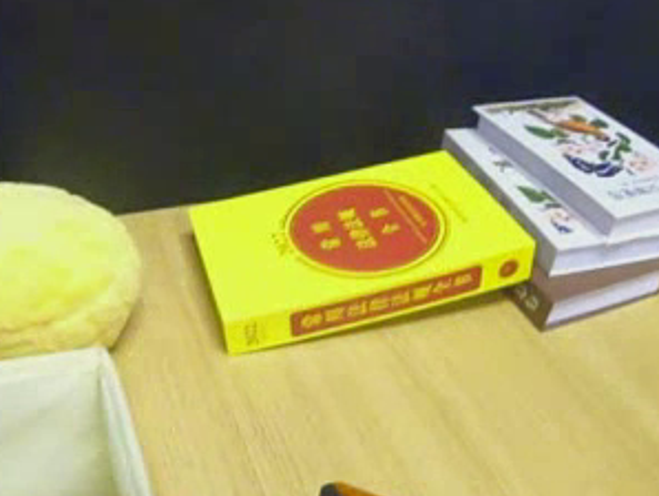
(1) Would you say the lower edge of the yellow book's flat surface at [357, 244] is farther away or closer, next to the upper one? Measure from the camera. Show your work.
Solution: Normal (right, down, forward): (-0.04, -0.76, -0.65)
Result: closer
